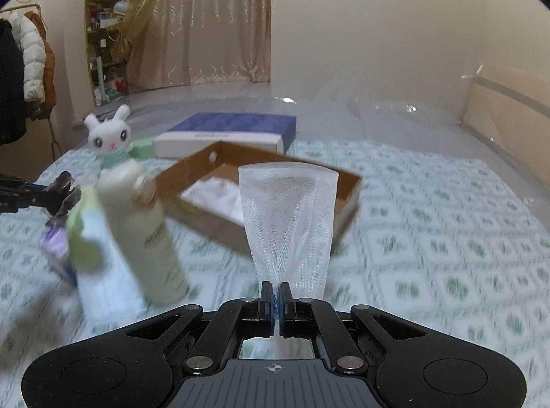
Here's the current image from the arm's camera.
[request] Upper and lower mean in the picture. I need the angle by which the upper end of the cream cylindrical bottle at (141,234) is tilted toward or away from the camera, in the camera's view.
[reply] Toward the camera by 34°
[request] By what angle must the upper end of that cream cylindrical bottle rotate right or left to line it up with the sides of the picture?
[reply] Turn it right by 21°
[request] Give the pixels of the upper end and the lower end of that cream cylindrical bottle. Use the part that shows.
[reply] (118,164) and (171,303)
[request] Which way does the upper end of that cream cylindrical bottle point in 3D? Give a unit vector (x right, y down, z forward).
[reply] [-0.03, -0.86, -0.51]
